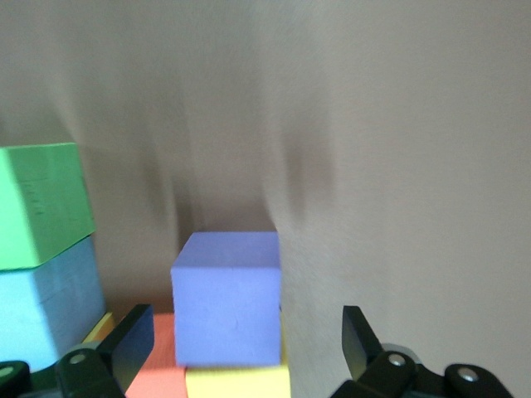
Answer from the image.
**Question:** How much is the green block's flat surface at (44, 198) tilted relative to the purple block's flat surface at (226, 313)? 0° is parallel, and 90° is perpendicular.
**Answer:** 89 degrees

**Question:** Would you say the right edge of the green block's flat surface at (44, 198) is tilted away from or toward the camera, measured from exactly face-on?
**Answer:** away from the camera

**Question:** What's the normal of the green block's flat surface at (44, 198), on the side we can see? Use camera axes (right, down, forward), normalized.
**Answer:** (0.99, -0.11, -0.03)

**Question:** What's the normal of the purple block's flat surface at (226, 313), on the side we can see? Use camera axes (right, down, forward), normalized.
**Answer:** (0.01, 0.21, -0.98)

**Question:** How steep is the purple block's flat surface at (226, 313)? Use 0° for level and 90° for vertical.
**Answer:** 1 degree

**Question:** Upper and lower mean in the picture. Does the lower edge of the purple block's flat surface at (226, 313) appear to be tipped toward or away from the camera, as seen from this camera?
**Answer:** away from the camera

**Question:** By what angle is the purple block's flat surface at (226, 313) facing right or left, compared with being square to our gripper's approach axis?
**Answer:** 1 degree right

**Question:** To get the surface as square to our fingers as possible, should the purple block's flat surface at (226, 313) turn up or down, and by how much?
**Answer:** turn it 8 degrees up

